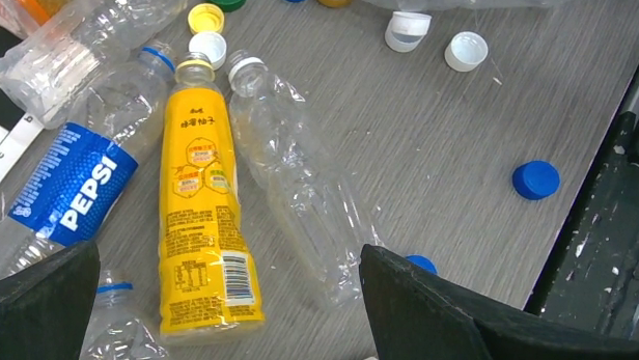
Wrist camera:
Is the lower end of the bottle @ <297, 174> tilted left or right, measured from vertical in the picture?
right
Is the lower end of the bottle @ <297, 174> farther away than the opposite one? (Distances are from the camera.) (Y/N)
N
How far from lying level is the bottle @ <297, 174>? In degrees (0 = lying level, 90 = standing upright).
13°
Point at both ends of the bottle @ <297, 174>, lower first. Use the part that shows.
<357, 298> and <237, 51>
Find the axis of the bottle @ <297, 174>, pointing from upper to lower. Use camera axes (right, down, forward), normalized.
(0.41, 0.81, -0.43)
